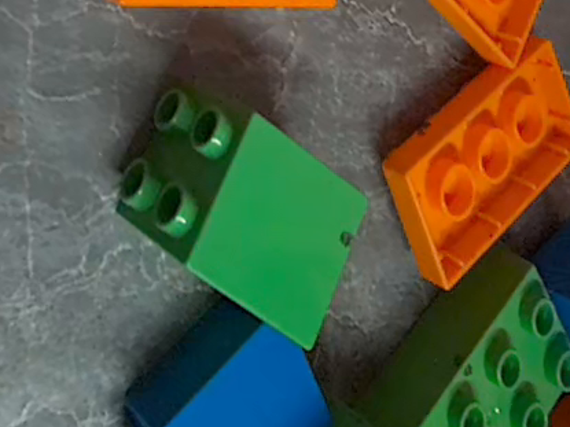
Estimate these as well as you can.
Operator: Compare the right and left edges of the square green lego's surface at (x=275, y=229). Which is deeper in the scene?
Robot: Right
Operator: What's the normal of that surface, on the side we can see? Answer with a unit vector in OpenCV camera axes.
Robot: x=0.58, y=0.28, z=-0.76
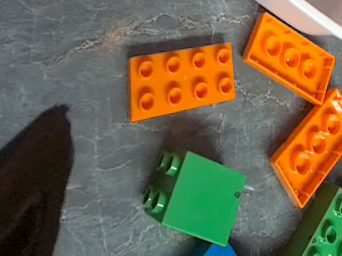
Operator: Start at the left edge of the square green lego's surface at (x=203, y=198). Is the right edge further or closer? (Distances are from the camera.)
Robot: Further
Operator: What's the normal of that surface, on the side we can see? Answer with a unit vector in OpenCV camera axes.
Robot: x=0.29, y=0.06, z=-0.96
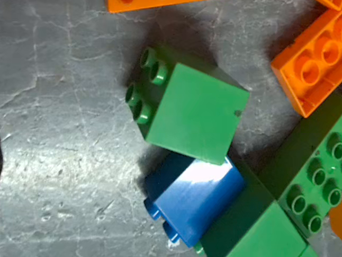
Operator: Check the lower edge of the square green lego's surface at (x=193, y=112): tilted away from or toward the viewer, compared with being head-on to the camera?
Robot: Away
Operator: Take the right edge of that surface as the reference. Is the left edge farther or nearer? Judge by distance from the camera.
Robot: Nearer
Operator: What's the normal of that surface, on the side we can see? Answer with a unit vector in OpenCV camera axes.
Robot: x=0.31, y=0.45, z=-0.84
